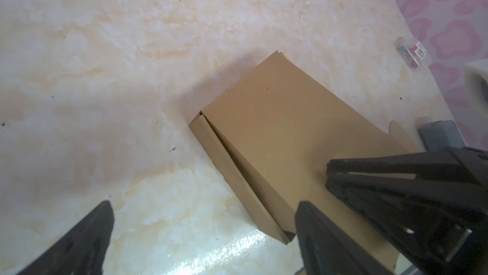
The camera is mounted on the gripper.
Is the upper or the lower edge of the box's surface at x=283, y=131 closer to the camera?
The lower edge.
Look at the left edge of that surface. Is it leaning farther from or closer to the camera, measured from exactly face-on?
Closer to the camera.
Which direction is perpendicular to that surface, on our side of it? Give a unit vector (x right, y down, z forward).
[0.26, -0.39, -0.88]
